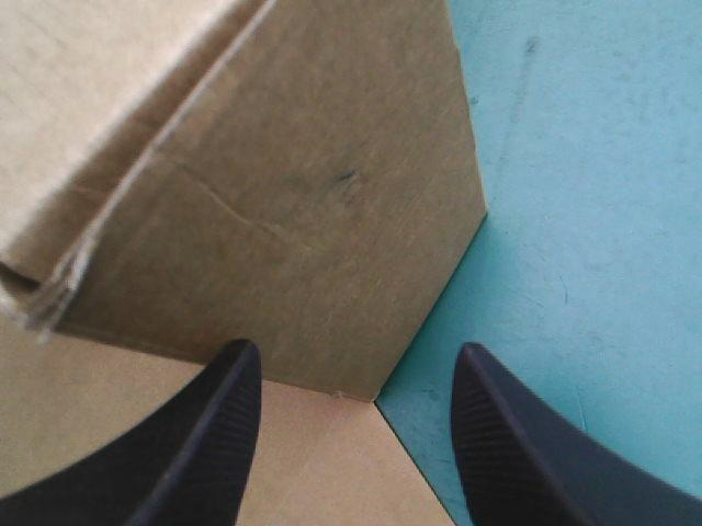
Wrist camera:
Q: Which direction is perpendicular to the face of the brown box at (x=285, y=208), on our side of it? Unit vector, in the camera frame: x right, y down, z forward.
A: x=0.74, y=0.54, z=-0.41
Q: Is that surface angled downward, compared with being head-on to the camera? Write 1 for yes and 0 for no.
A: 1
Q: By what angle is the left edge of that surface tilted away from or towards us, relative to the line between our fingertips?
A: 48 degrees towards us
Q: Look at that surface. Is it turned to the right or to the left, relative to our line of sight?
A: To the right
